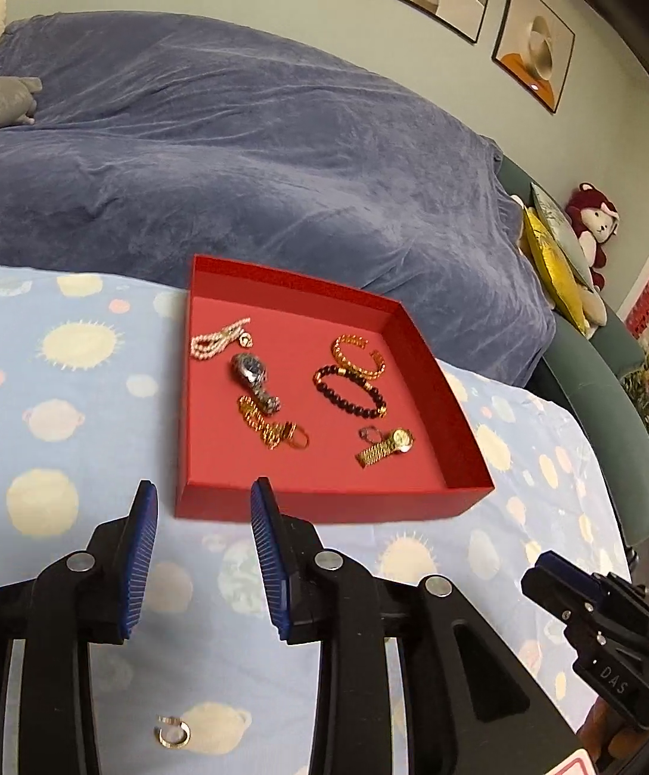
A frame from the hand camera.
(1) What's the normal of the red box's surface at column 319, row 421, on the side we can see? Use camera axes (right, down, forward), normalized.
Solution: x=0.41, y=-0.65, z=-0.63
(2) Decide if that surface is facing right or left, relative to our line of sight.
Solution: Right.
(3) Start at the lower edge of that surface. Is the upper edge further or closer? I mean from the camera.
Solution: Further.
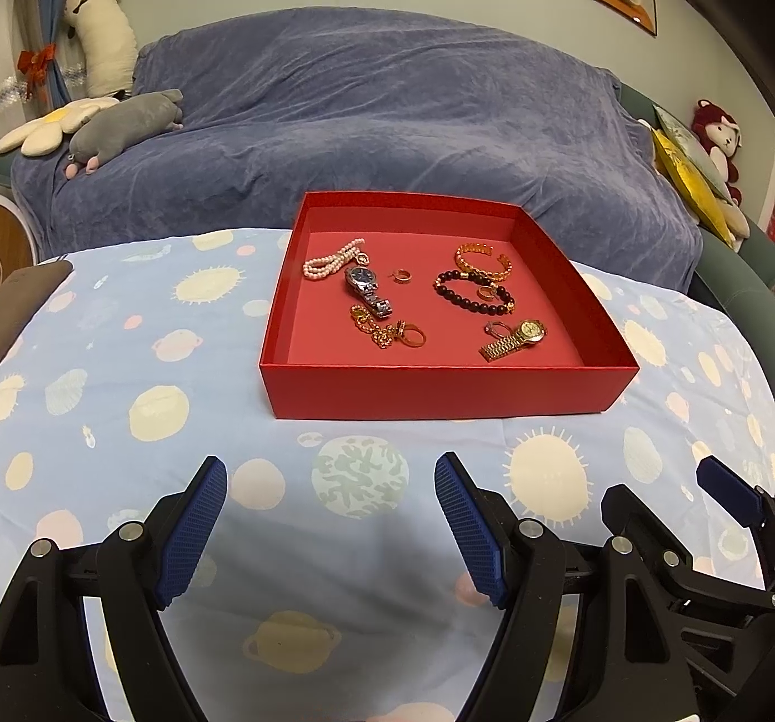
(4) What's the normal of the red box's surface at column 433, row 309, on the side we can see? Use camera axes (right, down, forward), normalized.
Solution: x=0.09, y=-0.65, z=-0.76
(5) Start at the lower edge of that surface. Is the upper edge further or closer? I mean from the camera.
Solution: Further.
